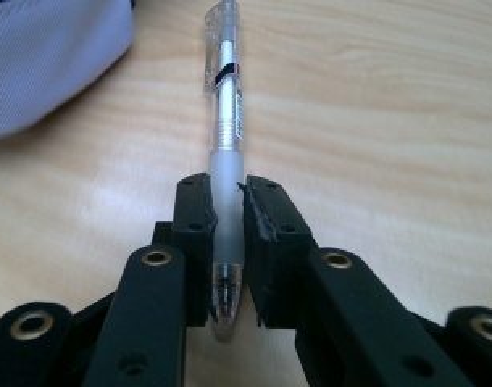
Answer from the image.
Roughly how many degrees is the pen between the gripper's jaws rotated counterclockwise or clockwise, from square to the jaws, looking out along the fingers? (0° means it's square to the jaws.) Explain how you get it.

Ends: upper (220, 0); lower (234, 333)
Axis, lower to upper (right, down, forward): [-0.06, -0.91, 0.42]
Fingers: [-0.13, -0.31, 0.94]
Result: 0 deg

